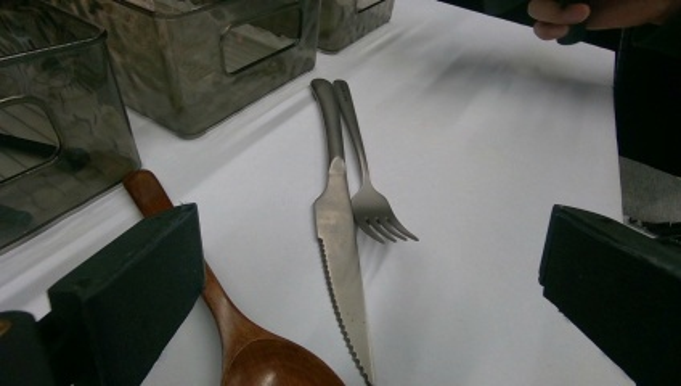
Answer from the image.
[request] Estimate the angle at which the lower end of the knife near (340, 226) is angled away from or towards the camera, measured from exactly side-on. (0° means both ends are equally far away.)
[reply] Towards by 46°.
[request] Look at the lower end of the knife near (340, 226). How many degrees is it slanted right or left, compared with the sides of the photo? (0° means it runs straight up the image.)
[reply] Right by 5°.
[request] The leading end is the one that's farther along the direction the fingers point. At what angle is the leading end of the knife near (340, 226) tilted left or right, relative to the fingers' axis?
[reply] Left by 4°.
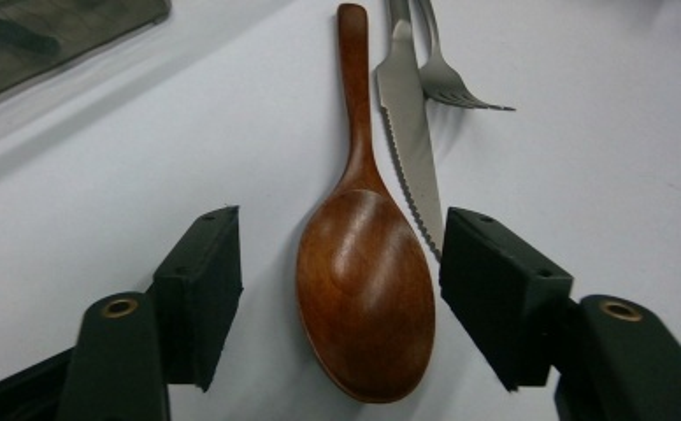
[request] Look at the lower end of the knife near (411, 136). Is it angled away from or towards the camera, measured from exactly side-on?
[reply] Towards.
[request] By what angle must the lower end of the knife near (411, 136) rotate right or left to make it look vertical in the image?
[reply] Turn it left by 9°.
